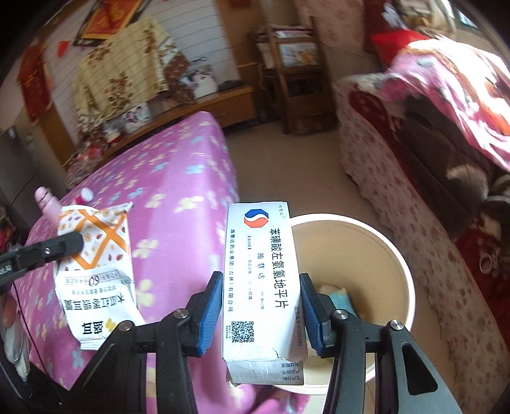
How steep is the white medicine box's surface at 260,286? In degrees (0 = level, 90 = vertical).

10 deg.

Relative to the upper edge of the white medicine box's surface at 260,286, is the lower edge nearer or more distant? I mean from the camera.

Nearer.

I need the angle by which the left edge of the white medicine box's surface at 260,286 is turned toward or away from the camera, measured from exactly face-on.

3 deg away.

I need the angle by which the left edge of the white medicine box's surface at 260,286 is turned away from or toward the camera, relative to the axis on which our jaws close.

3 deg away.

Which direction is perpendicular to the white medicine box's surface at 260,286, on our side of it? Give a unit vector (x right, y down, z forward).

x=-0.07, y=-0.69, z=-0.72

